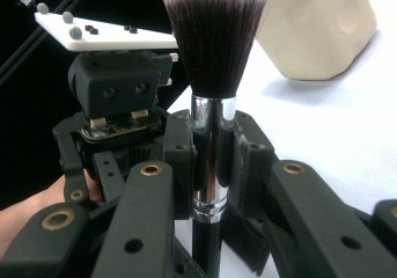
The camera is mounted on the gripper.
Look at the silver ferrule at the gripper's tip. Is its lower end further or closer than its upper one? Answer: further
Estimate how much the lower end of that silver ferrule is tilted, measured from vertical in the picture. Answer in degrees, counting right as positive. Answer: -4
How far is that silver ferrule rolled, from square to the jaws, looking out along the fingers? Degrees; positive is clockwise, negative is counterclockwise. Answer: 2
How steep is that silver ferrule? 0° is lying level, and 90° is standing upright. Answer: 42 deg
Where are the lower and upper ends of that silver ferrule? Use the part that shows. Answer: <207, 222> and <215, 96>
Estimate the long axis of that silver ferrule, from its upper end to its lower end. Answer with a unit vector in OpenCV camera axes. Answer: x=-0.05, y=0.97, z=0.23
